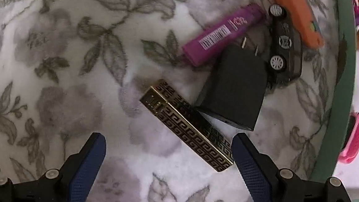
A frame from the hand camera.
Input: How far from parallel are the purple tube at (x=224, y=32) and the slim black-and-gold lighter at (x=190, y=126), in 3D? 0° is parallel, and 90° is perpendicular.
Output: 80°
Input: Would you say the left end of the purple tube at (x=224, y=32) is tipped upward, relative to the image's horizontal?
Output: no
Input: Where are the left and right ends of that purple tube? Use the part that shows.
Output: (x=188, y=59) and (x=260, y=6)
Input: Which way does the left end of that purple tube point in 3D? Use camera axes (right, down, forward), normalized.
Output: (-0.80, 0.60, -0.05)
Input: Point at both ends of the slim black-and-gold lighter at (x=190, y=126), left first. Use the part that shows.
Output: (x=149, y=88) and (x=232, y=164)
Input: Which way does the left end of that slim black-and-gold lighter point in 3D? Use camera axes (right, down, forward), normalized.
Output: (-0.73, -0.68, -0.07)
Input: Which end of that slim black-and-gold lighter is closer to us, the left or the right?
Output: left
